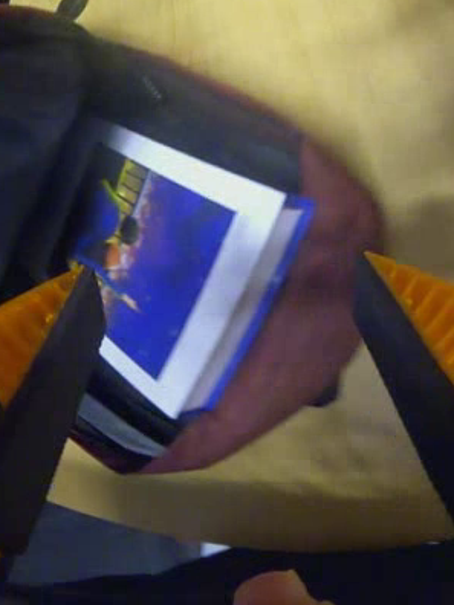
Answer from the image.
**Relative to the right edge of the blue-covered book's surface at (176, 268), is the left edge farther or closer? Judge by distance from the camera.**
farther

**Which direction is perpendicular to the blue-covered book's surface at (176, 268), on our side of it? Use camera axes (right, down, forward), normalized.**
(-0.57, 0.11, -0.82)

